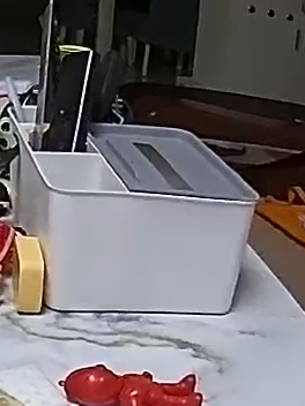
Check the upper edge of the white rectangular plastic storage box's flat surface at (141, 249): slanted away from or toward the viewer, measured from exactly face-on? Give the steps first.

Normal (right, down, forward): x=0.28, y=0.41, z=-0.87
Result: toward

